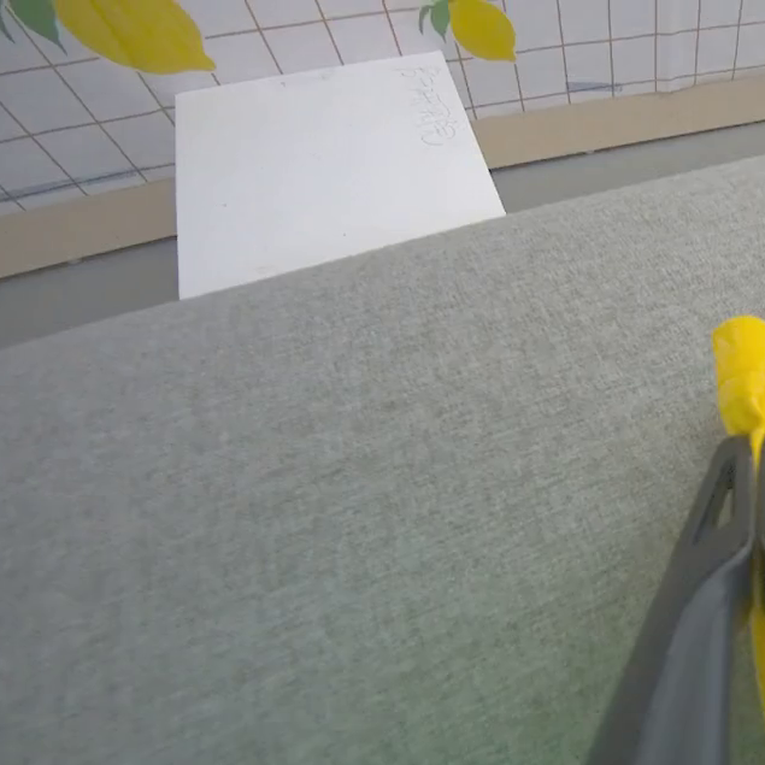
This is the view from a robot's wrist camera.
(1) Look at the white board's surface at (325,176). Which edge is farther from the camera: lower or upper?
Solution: The upper edge
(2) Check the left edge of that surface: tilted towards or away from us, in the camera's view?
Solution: Away from us
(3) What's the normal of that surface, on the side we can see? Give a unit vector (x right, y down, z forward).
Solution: x=-0.33, y=-0.49, z=-0.81
